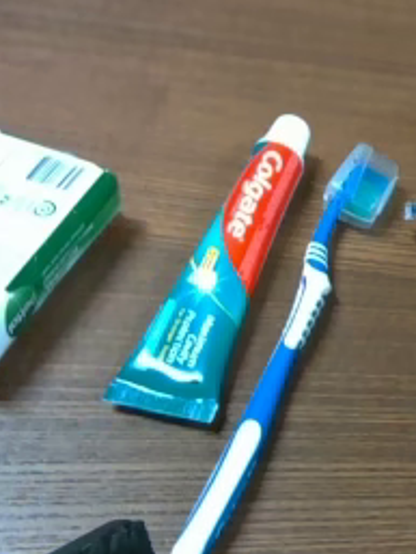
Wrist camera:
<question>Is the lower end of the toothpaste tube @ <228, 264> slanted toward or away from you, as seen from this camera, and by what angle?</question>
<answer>33° toward.</answer>
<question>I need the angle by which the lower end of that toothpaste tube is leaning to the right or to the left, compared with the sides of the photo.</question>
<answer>26° left.</answer>
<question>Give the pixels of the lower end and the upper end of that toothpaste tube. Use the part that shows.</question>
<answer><153, 417> and <300, 118></answer>
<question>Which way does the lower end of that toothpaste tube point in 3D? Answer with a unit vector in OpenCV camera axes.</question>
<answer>x=-0.37, y=0.78, z=-0.50</answer>
